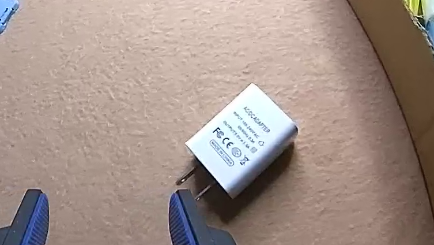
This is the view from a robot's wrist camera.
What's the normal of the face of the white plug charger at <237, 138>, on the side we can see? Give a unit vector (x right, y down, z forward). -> [-0.13, -0.32, -0.94]
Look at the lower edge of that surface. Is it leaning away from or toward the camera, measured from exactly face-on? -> toward
